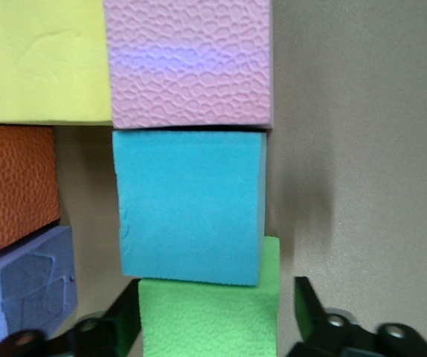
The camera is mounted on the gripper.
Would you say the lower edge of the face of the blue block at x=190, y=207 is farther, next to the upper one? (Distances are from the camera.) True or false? True
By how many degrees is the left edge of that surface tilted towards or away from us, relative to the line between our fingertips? 7 deg away
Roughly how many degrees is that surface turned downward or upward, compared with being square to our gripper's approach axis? 3 deg down
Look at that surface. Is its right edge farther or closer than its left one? Closer
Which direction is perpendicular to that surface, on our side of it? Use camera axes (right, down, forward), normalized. x=-0.19, y=0.16, z=-0.97
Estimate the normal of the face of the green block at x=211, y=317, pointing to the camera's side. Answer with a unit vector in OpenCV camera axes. x=-0.21, y=0.17, z=-0.96
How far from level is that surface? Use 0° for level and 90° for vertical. 1 deg
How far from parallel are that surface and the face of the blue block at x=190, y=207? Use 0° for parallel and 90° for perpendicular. 1 deg
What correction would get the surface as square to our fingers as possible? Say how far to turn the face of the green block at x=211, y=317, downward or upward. Turn it 3 deg up
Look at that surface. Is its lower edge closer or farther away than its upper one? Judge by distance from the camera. Farther away
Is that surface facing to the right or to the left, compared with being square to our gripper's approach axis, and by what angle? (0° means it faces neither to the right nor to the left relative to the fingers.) 8 deg left
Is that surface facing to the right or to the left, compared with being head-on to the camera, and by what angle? 14 deg left
